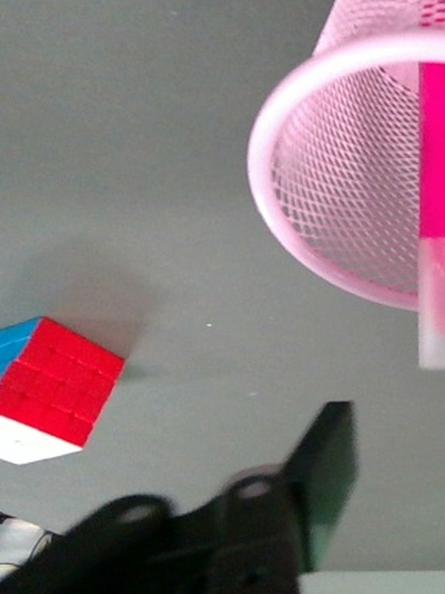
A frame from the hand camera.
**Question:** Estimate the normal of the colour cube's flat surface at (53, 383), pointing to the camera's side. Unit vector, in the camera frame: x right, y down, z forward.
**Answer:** [0.63, -0.24, -0.73]

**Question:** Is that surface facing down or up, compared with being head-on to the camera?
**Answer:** Up

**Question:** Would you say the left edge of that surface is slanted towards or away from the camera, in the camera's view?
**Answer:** Towards

